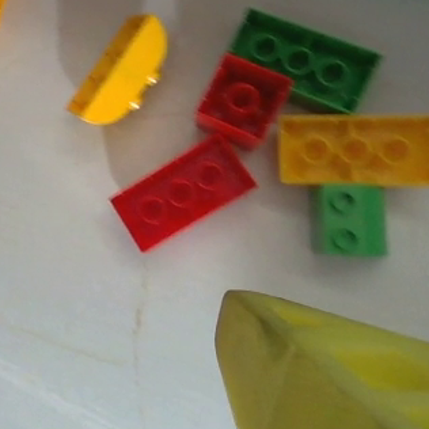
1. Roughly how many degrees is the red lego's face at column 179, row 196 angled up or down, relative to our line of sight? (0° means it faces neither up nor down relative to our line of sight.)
up by 4 degrees
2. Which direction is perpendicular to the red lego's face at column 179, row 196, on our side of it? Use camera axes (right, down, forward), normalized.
[0.04, -0.03, -1.00]
